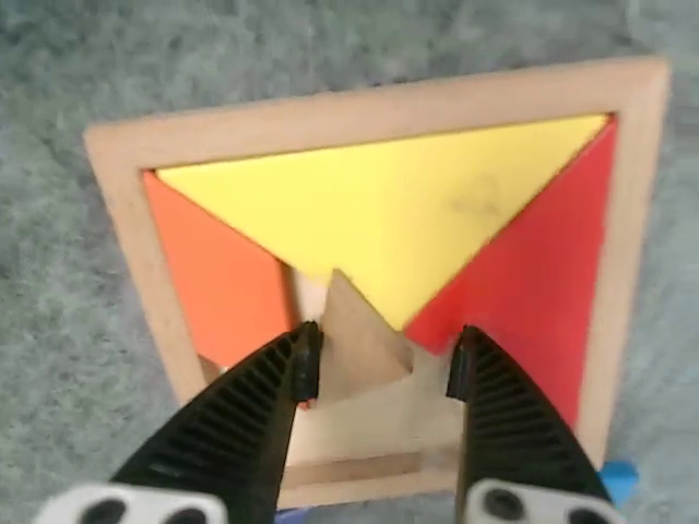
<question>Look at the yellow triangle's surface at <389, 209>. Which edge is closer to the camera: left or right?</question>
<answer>the left edge</answer>
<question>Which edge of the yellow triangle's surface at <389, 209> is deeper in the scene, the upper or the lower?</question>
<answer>the lower edge</answer>
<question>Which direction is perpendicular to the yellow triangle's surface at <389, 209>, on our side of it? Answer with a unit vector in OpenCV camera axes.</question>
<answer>[0.07, 0.44, -0.89]</answer>
